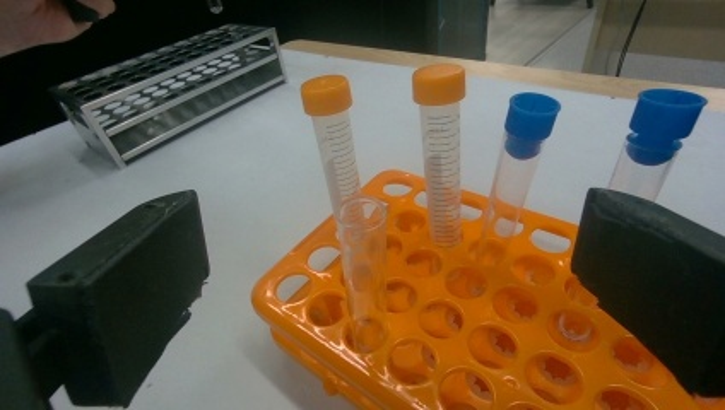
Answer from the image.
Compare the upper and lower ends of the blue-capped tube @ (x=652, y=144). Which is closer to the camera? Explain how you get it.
Ends: upper (x=676, y=89); lower (x=631, y=195)
Axis, lower to upper (right, down, forward): [-0.14, -0.75, -0.65]
Result: The upper end.
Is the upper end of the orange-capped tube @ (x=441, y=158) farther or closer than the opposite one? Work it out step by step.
Ends: upper (x=438, y=65); lower (x=444, y=246)
Axis, lower to upper (right, down, forward): [-0.15, -0.81, -0.56]
Result: Closer.
